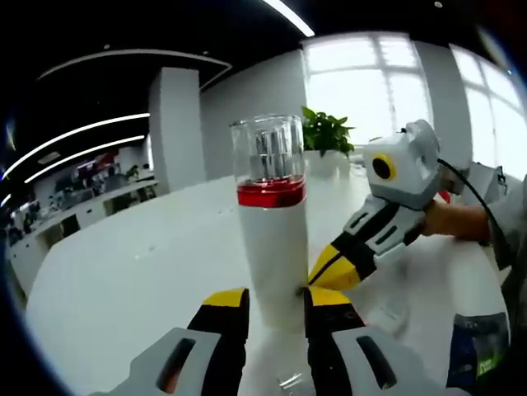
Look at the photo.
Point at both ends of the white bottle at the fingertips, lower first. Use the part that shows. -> x=282, y=332 and x=267, y=115
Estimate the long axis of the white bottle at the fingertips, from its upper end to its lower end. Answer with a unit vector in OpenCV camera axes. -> [0.08, 0.96, 0.27]
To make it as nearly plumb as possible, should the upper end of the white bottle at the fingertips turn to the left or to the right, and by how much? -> turn it left by 1 degree
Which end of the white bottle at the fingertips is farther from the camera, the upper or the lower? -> lower
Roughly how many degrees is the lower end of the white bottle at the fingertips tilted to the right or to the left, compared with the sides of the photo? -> right by 4 degrees
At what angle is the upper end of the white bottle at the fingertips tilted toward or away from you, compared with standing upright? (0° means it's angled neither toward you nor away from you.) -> 0 degrees
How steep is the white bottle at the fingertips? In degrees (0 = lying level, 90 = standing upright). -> 89 degrees
